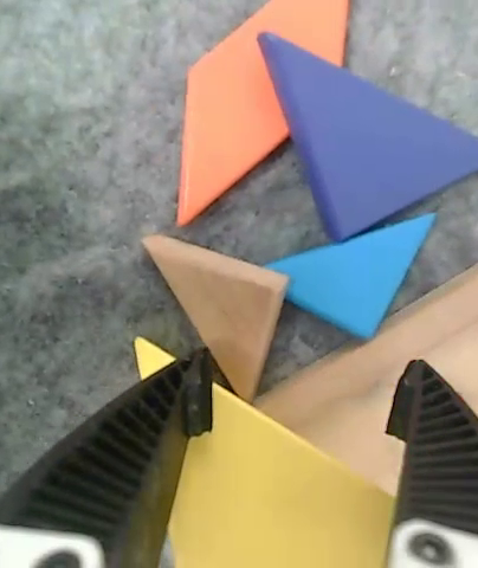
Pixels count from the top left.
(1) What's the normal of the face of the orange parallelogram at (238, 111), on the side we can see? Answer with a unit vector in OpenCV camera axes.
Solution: [0.07, 0.07, -1.00]
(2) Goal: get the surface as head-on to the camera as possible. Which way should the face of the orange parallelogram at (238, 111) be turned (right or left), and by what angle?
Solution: turn it 4° left
